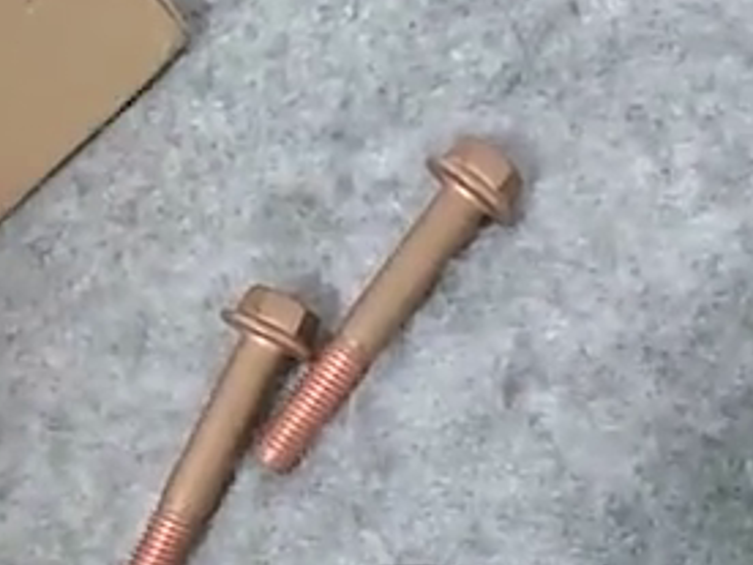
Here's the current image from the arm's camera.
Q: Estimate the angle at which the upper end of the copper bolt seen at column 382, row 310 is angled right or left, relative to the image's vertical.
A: 36° right
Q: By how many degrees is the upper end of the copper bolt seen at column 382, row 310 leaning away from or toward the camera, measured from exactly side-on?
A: 3° away from the camera
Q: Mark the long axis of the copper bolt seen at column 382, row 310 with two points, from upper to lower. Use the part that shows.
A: column 499, row 149 and column 268, row 468
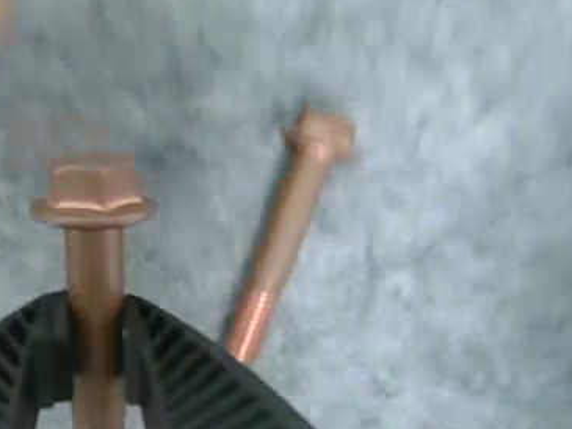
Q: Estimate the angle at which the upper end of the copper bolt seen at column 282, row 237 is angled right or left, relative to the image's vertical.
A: 20° right
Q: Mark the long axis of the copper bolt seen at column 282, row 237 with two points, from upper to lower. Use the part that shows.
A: column 328, row 113 and column 237, row 361
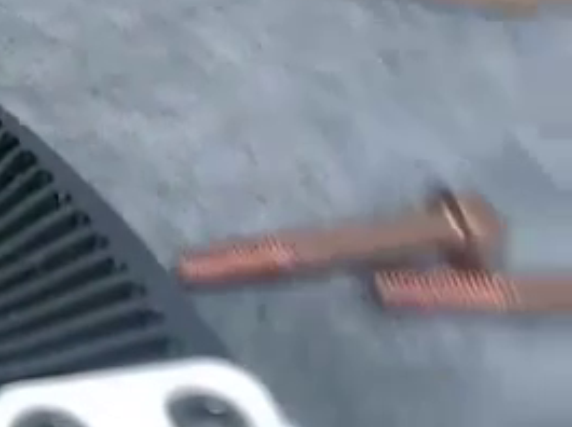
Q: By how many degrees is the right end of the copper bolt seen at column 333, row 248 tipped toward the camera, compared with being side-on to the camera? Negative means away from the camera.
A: -16
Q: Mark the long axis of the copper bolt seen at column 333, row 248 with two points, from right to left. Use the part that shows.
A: column 501, row 222 and column 178, row 271
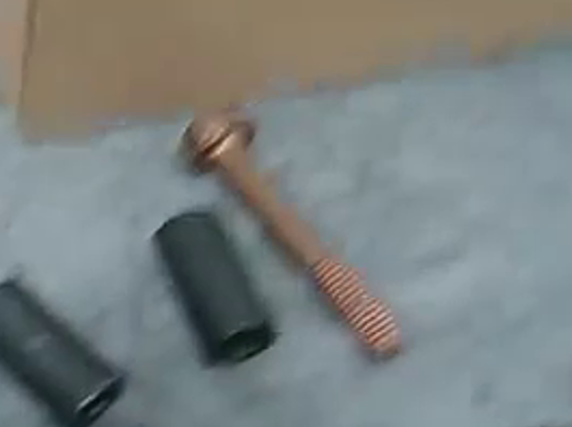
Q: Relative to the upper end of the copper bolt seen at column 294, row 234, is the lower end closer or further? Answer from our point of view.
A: closer
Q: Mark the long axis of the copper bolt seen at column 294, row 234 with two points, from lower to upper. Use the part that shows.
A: column 396, row 352 and column 195, row 119
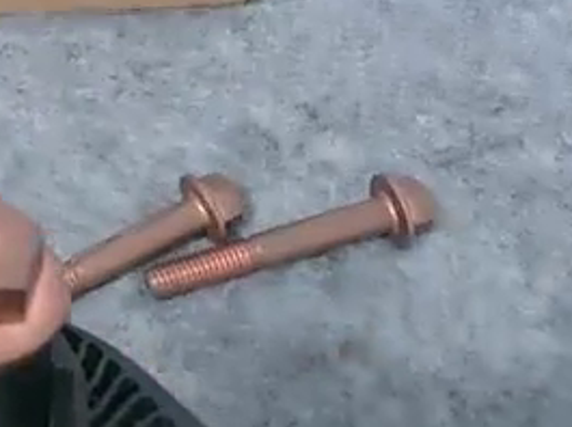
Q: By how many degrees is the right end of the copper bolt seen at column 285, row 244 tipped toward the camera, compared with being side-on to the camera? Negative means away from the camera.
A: -17
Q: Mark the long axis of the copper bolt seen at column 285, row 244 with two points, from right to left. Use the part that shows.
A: column 433, row 197 and column 148, row 288
